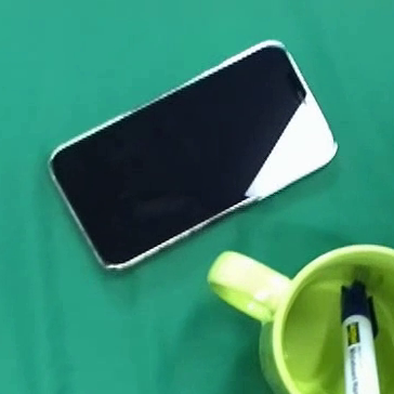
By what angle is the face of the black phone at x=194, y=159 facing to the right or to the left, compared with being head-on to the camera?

To the right by 1°

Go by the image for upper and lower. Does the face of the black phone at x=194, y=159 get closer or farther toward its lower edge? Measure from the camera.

Closer

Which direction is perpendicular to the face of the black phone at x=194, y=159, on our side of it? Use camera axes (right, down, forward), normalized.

x=0.02, y=-0.23, z=-0.97

